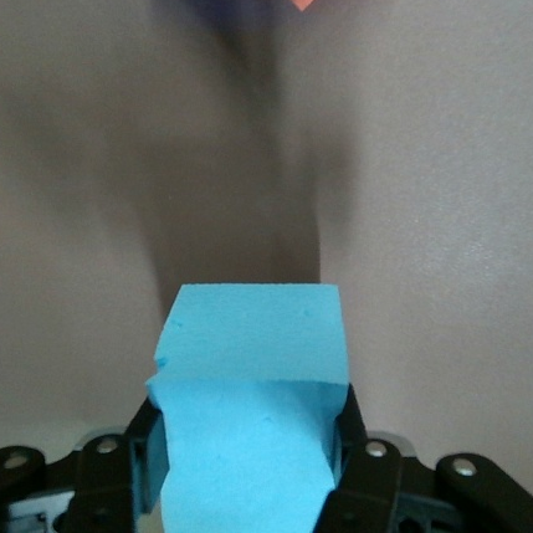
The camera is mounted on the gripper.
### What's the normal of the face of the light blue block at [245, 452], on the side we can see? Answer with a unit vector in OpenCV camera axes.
(-0.06, 0.34, -0.94)

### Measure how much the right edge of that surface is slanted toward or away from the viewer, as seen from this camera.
7 degrees toward

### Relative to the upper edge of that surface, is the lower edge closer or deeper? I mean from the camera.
deeper

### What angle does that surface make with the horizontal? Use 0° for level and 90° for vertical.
6 degrees

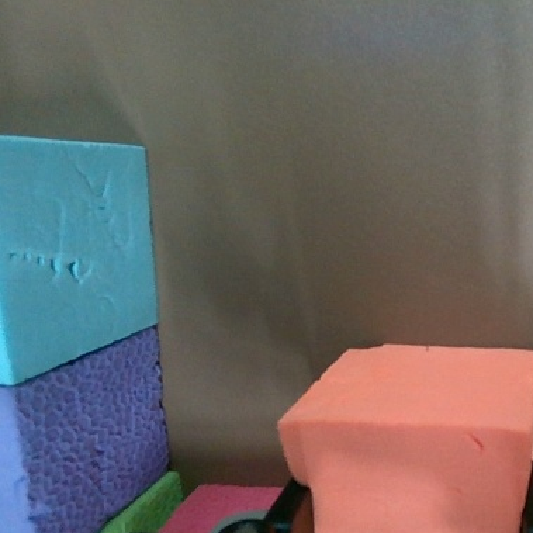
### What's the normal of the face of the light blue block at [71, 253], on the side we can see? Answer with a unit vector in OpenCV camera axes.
(0.90, 0.05, -0.43)

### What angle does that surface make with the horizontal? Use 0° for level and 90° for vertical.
90 degrees

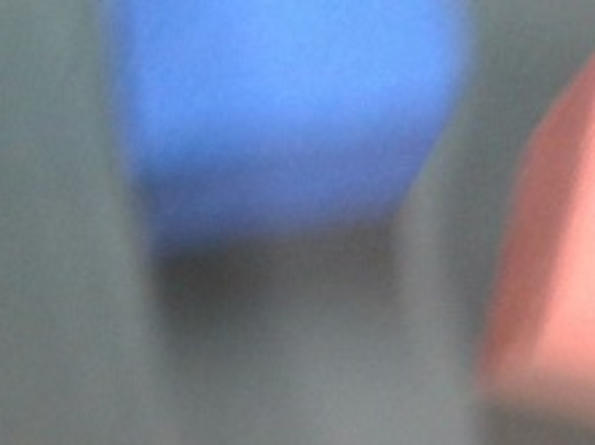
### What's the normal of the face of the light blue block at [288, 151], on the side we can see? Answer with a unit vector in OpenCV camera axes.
(0.16, 0.94, -0.29)

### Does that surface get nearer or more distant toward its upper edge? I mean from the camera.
nearer

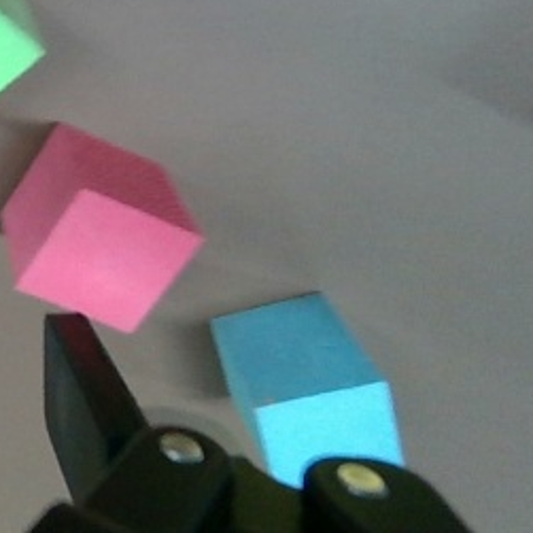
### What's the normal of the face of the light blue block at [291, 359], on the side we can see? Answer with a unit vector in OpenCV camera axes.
(-0.10, -0.74, -0.67)

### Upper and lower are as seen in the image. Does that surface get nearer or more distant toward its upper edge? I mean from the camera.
more distant

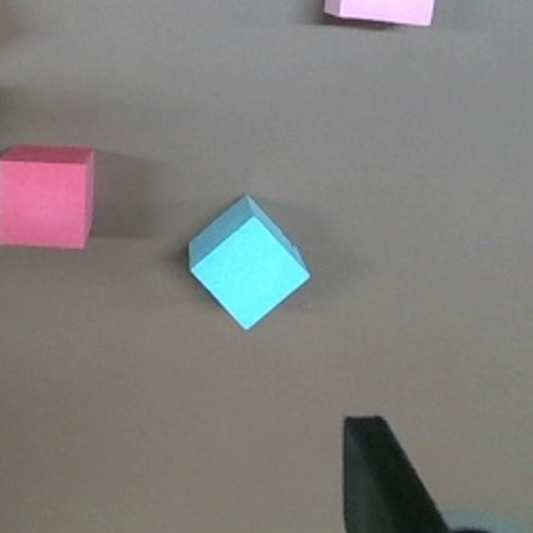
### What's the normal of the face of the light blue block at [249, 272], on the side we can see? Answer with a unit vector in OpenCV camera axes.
(0.08, 0.31, -0.95)

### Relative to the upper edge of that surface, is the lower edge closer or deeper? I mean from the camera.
deeper

